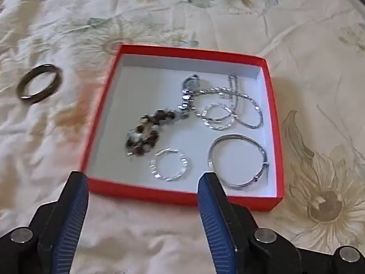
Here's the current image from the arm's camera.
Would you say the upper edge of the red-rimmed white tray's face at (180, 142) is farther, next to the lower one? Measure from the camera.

yes

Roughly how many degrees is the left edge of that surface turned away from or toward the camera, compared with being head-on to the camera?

5° toward the camera

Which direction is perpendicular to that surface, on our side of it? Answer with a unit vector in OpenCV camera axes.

[0.07, -0.54, -0.84]

